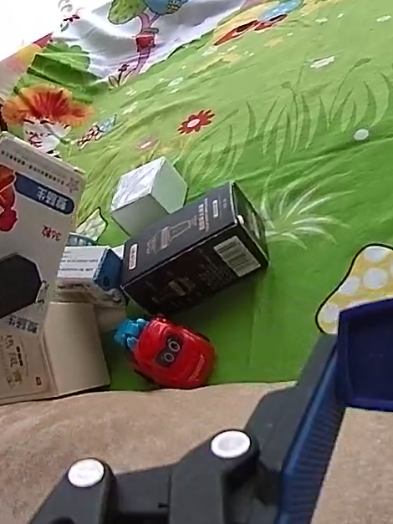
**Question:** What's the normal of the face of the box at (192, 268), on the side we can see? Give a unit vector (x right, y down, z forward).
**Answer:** x=0.02, y=0.68, z=-0.73

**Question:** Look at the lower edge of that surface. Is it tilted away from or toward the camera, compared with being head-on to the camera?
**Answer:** Away.

